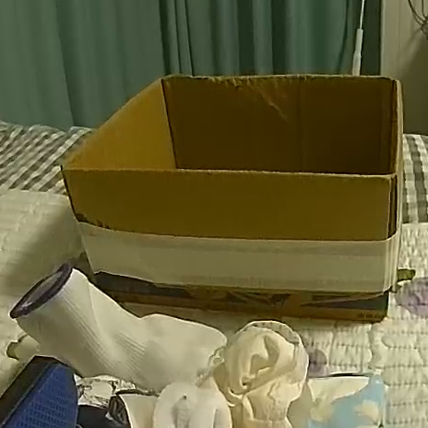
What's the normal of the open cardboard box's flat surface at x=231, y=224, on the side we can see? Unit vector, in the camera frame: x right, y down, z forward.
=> [-0.25, 0.52, -0.82]
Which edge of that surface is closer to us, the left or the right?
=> Right
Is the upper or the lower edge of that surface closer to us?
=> Upper
